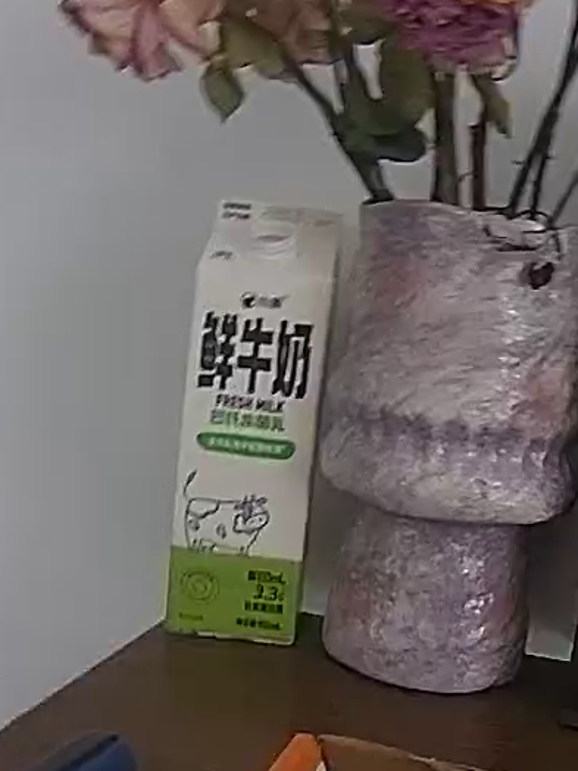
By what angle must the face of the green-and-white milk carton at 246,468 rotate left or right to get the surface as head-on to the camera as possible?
turn it 8° right
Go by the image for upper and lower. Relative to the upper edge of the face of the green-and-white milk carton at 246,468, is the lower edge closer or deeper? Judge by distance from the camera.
deeper
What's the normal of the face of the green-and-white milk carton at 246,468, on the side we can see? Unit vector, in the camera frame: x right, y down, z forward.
[-0.10, 0.09, -0.99]
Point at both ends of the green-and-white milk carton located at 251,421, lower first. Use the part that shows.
229,637 and 279,205
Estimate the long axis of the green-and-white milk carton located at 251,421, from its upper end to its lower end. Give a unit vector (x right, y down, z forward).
[-0.12, 0.99, 0.09]
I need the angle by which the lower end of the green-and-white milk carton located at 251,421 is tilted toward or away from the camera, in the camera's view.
8° away from the camera
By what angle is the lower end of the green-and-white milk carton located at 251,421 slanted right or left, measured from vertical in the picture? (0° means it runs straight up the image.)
7° left
